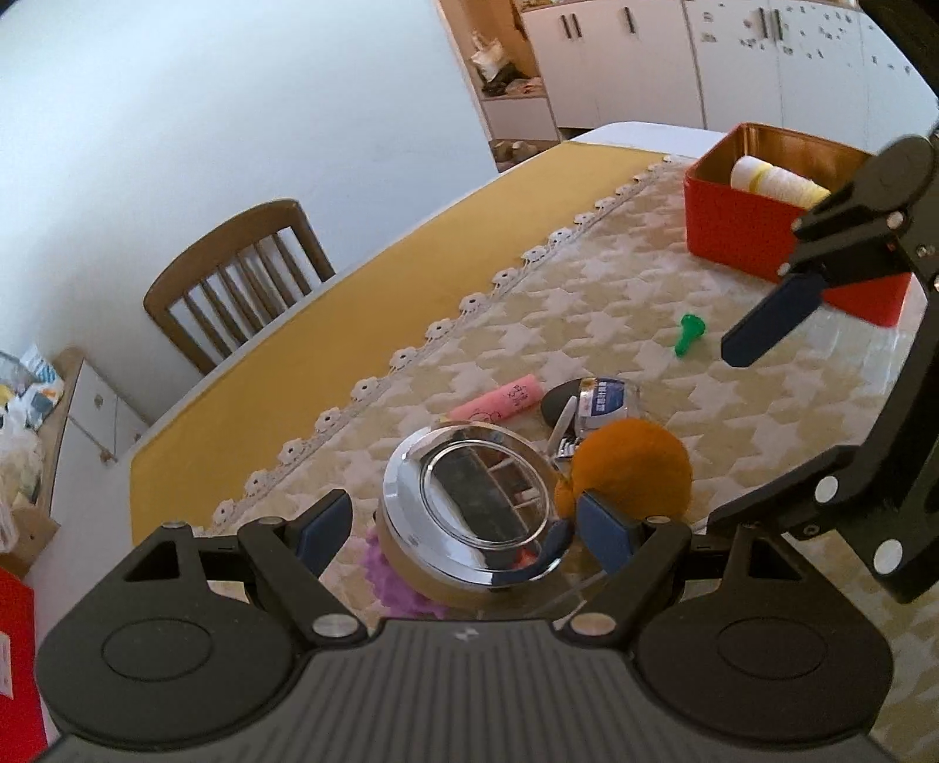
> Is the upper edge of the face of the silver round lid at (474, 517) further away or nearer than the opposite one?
further away
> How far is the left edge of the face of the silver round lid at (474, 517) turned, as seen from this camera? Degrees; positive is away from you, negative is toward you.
-15
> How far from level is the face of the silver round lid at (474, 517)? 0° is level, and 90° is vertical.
30°
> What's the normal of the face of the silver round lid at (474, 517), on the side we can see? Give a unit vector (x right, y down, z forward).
(0.22, -0.70, -0.69)
